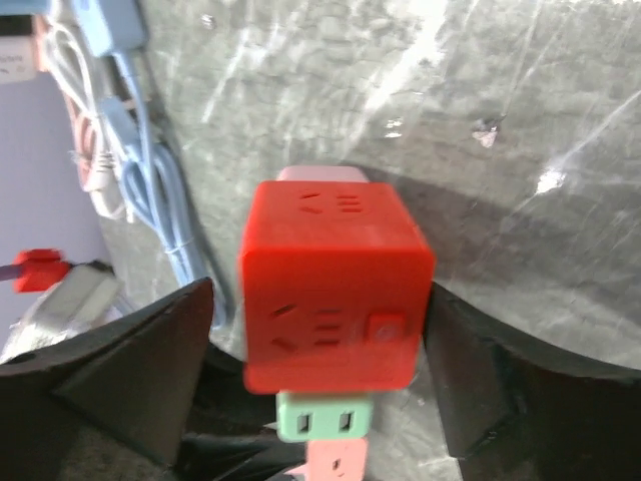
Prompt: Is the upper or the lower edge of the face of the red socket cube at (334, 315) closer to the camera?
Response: Upper.

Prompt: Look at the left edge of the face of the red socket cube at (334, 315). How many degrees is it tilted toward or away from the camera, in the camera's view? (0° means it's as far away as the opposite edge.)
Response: Toward by 6 degrees.

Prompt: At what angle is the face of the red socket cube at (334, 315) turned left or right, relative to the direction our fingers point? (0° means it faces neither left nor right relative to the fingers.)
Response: Right by 6 degrees.

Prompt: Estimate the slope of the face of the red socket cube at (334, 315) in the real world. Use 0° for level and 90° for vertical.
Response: 47 degrees.

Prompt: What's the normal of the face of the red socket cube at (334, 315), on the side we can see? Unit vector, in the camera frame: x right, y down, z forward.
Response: [0.06, 0.41, -0.91]

